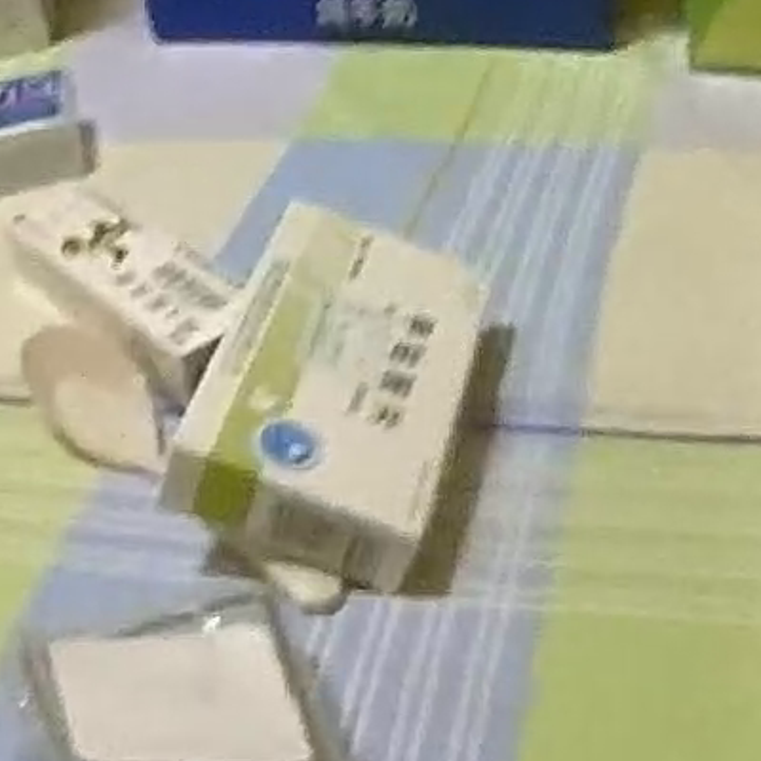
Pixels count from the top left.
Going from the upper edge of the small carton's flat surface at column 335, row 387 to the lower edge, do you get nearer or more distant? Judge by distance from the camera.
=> nearer
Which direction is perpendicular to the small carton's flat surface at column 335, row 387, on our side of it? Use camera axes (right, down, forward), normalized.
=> [0.29, -0.68, -0.67]
